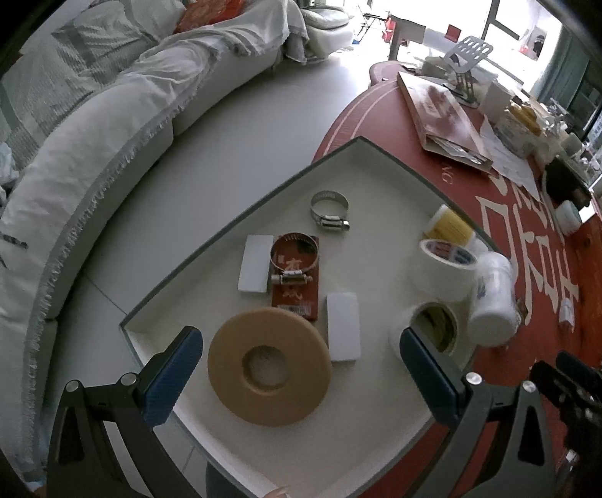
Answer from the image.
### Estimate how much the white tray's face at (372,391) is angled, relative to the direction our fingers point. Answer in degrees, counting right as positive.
-1

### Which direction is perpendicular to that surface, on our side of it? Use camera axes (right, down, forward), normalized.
x=0.00, y=-0.44, z=-0.90

